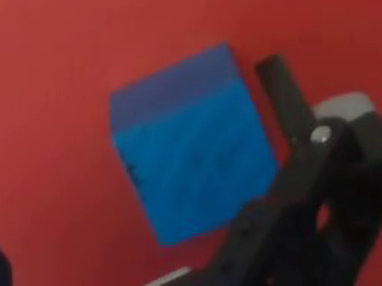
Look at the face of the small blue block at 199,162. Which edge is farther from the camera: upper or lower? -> the lower edge
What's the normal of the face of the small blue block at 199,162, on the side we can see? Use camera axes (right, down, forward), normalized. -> x=-0.01, y=0.37, z=-0.93
